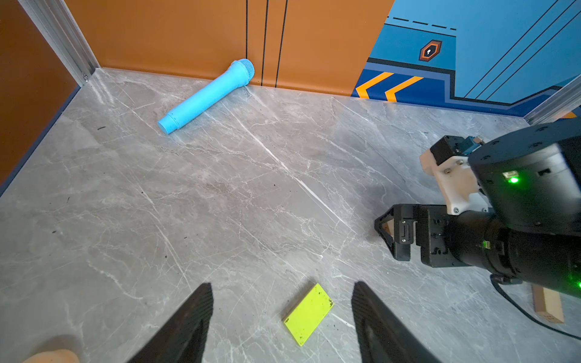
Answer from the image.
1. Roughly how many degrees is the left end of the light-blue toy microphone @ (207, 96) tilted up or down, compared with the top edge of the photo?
35 degrees down
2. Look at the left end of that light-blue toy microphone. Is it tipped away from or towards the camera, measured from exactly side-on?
towards the camera
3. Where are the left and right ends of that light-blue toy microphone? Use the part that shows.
(161, 129) and (252, 64)
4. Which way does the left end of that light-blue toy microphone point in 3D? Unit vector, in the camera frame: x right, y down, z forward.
(-0.56, 0.68, -0.47)
